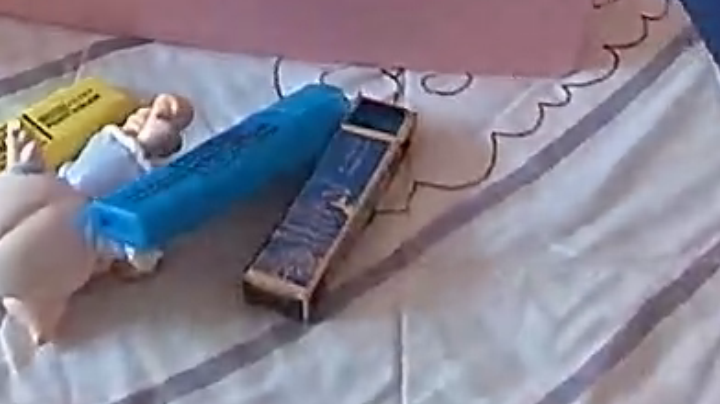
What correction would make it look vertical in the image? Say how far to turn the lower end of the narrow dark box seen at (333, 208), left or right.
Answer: Turn it 32 degrees right.
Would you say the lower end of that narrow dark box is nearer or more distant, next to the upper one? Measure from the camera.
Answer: Nearer.
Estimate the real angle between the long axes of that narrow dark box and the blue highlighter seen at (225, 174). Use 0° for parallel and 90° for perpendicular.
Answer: 23 degrees.
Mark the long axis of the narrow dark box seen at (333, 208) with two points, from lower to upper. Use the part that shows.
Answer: (267, 309) and (397, 104)
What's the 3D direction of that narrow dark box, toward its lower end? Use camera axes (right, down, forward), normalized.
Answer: (-0.40, 0.73, -0.55)
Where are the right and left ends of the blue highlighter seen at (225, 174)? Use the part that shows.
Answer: (352, 98) and (94, 243)
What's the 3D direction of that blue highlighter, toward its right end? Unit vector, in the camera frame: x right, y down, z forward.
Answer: (0.51, -0.40, 0.76)
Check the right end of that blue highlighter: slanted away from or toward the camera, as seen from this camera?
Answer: Away from the camera.
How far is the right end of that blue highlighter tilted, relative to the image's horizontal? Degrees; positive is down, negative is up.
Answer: -29
